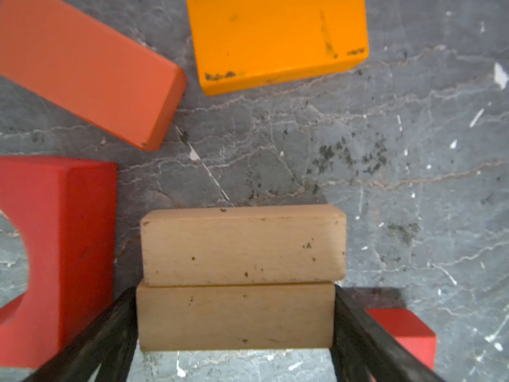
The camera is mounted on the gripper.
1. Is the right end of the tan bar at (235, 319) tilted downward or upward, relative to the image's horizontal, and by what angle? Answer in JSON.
{"direction": "up", "degrees": 1}
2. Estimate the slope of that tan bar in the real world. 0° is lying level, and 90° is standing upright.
0 degrees
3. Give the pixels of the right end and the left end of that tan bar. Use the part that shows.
(340, 317) and (131, 320)
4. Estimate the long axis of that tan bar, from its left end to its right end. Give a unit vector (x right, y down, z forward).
x=0.99, y=-0.01, z=0.10
